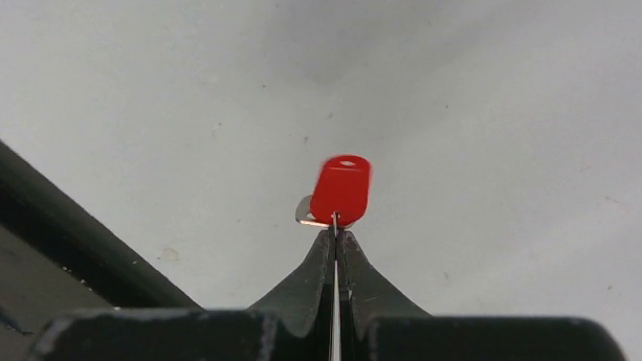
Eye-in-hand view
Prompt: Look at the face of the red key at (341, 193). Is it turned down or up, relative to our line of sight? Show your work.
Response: Normal (right, down, forward): x=0.12, y=-0.56, z=-0.82
Result: up

